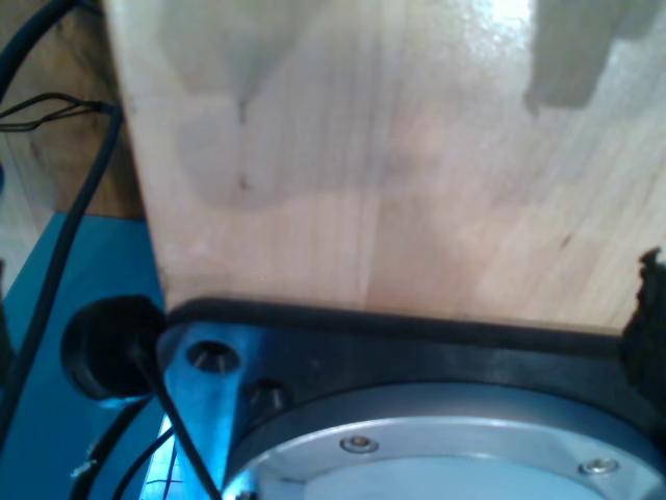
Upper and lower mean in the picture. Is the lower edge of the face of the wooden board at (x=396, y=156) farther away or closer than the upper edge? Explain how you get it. Normal (right, down, forward): (-0.06, 0.70, -0.72)
Result: Farther away.
